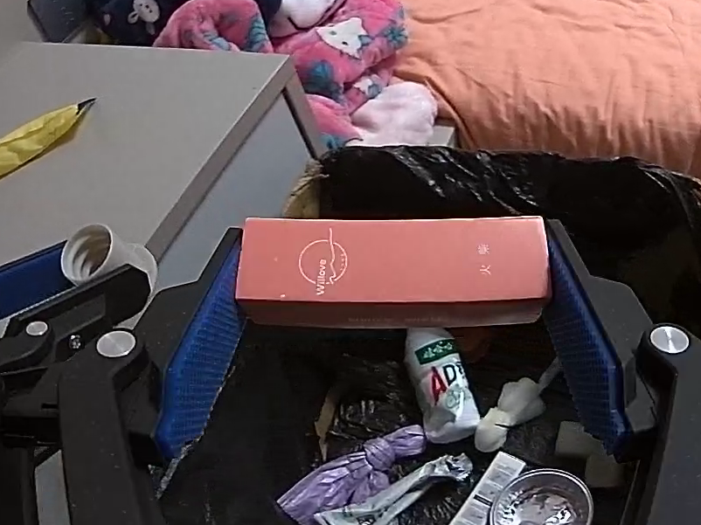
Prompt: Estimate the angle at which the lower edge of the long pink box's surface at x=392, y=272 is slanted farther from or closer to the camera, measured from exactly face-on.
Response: 19 degrees closer to the camera

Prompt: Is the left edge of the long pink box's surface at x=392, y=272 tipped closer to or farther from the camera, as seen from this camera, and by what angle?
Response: 1 degree farther from the camera

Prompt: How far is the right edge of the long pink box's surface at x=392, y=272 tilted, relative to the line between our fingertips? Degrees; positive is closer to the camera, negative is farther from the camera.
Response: 1

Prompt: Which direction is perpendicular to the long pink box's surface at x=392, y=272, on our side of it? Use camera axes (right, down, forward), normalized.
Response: x=-0.08, y=-0.34, z=-0.94

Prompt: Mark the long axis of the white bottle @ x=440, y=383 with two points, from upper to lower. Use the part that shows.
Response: x=421, y=325 and x=459, y=441

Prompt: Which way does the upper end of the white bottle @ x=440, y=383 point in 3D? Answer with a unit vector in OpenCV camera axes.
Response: x=-0.20, y=-0.84, z=0.50

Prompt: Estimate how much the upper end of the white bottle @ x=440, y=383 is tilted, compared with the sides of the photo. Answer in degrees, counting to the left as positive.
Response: 18

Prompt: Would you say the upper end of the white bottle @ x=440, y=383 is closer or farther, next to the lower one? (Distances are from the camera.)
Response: farther

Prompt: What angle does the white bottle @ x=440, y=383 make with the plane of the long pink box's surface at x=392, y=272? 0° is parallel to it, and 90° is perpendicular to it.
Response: 9 degrees

